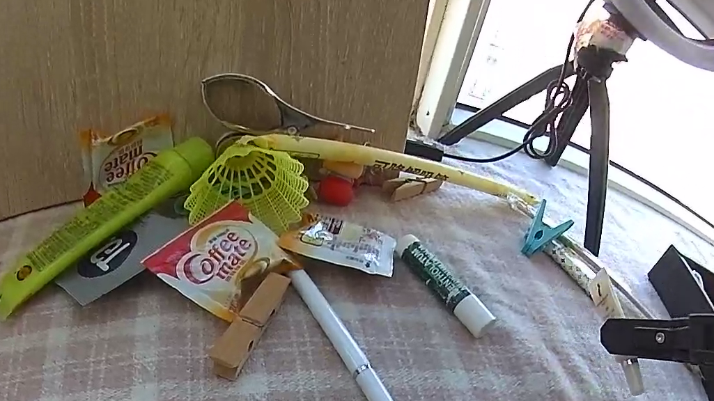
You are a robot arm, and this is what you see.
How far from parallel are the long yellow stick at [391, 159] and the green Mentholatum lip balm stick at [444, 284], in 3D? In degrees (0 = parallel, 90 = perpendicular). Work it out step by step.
Ends: right [537, 203]; left [239, 141]
Axis, left to right (right, down, forward): x=0.85, y=0.09, z=0.51
Other ends: upper [398, 240]; lower [487, 329]
Other axis, lower to upper: x=-0.60, y=-0.52, z=0.60
Result: 75°
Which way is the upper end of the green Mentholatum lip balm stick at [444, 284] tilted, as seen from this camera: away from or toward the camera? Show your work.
Ends: upper [398, 240]; lower [487, 329]
Axis, lower to upper (right, down, forward): x=-0.60, y=-0.52, z=0.60
Result: away from the camera
